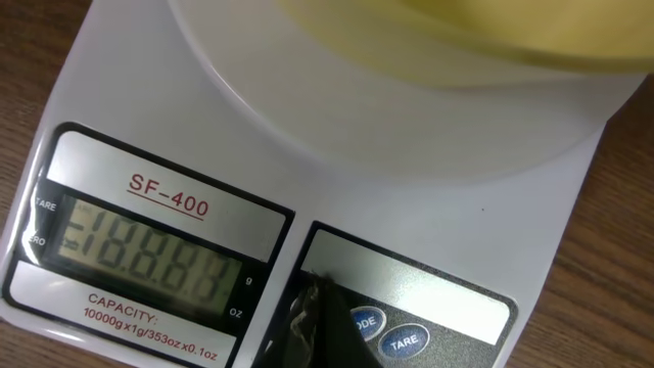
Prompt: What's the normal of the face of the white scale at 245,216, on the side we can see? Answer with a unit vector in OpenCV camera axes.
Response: (0.04, 0.10, -0.99)

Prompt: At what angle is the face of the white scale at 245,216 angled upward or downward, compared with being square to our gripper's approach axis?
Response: up by 20°

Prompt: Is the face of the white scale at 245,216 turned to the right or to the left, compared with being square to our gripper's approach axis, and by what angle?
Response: right by 2°

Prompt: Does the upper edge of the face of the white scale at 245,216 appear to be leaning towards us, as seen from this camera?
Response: yes

